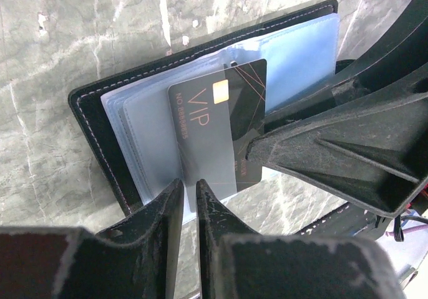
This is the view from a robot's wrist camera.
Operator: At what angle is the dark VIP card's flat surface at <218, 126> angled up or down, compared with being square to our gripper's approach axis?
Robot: 20 deg up
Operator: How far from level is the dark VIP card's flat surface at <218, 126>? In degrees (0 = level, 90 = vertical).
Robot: 5 deg
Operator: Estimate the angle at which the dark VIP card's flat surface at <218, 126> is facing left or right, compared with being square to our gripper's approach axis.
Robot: 27 deg right
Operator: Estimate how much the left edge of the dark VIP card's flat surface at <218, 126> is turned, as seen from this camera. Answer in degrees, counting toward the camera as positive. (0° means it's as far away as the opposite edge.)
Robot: 32
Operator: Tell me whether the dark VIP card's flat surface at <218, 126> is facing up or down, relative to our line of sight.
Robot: down
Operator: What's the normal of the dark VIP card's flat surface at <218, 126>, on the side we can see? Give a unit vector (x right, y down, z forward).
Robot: x=0.47, y=0.46, z=-0.75
